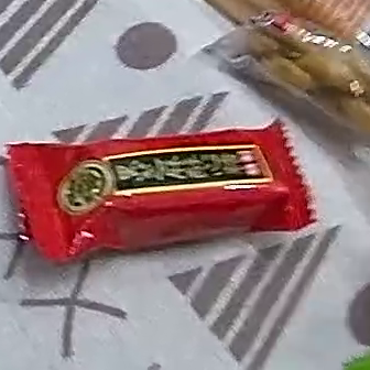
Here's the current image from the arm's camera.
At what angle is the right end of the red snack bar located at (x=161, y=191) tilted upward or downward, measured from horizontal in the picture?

8° upward

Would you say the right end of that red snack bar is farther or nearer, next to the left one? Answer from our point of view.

farther

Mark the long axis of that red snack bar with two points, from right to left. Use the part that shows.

(x=309, y=169) and (x=11, y=212)

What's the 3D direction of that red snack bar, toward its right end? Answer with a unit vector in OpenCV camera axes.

[0.94, -0.13, 0.32]

